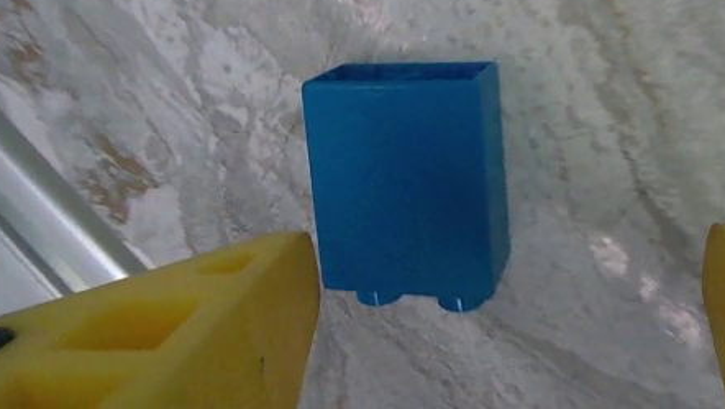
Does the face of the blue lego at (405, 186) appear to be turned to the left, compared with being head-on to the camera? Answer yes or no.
Yes.

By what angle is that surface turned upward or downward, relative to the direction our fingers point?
17 degrees upward.

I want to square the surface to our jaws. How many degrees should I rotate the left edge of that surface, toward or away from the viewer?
Turn it 10 degrees toward the viewer.

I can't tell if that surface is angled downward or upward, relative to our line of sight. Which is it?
Downward.

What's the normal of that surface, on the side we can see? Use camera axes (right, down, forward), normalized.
[-0.37, 0.40, -0.84]

